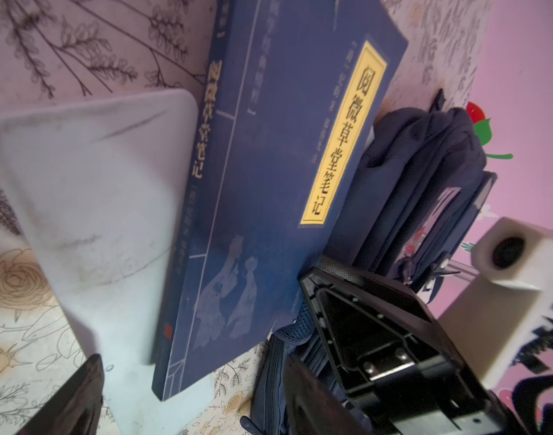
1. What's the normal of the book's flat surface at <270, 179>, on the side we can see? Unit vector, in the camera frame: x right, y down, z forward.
x=0.80, y=0.32, z=-0.50
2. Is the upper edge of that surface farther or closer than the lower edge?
closer
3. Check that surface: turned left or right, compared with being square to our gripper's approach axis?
right
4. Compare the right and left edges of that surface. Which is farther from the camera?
the right edge
